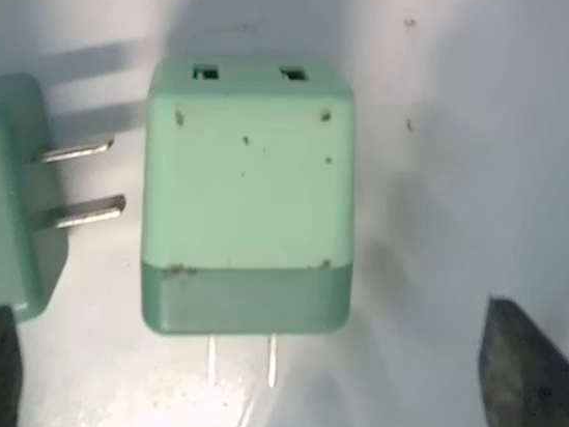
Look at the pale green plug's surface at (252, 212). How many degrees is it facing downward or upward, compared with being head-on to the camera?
Downward by 21 degrees
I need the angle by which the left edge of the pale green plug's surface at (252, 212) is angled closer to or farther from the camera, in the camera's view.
Closer to the camera by 4 degrees
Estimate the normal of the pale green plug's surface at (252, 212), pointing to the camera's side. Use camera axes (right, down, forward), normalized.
(0.10, 0.36, -0.93)
